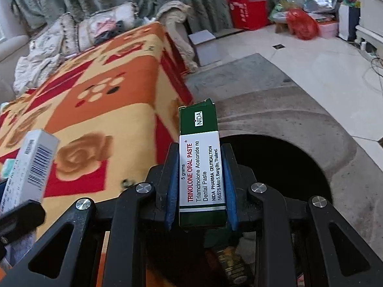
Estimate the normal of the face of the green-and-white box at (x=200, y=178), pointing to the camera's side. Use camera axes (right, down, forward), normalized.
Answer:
[-0.15, -0.44, -0.88]
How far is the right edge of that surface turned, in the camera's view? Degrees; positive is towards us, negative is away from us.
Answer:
7
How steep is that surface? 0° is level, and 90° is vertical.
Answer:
17 degrees
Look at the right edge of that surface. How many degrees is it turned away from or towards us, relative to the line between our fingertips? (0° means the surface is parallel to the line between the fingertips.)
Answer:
8 degrees towards
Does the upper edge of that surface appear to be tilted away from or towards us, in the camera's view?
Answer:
away
